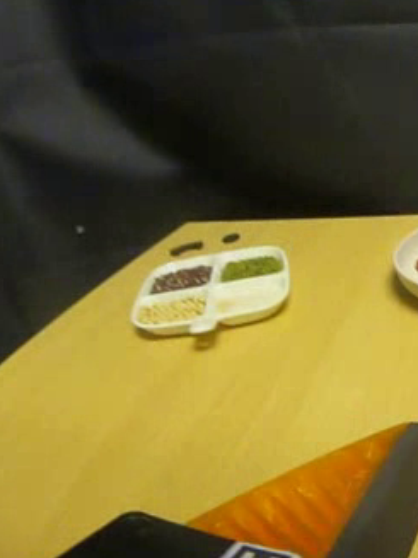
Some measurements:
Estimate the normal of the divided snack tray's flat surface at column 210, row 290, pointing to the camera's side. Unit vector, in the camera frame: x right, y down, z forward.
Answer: [-0.24, -0.87, -0.43]
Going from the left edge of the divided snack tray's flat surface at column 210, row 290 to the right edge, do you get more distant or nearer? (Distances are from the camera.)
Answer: nearer
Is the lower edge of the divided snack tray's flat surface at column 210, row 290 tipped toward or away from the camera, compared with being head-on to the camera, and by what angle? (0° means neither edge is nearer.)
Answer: 62 deg toward the camera
